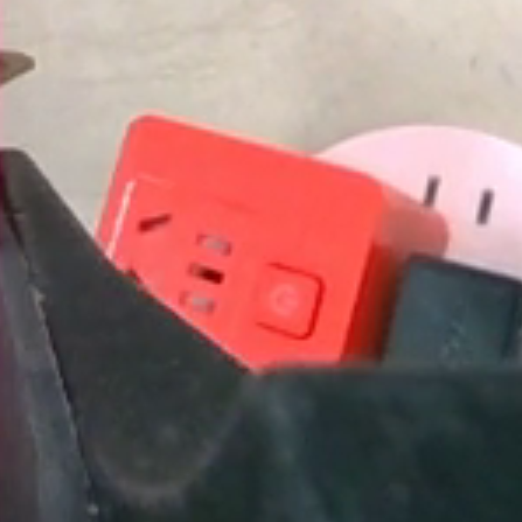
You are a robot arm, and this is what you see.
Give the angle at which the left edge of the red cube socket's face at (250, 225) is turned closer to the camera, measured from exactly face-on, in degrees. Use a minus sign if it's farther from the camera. -20
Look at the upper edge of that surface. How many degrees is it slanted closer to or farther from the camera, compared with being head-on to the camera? 8 deg farther from the camera
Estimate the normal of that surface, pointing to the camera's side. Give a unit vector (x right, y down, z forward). x=-0.33, y=-0.12, z=-0.94
